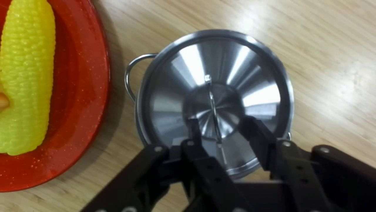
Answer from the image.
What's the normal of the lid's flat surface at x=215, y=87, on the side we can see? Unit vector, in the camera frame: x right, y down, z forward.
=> x=-0.05, y=0.18, z=-0.98
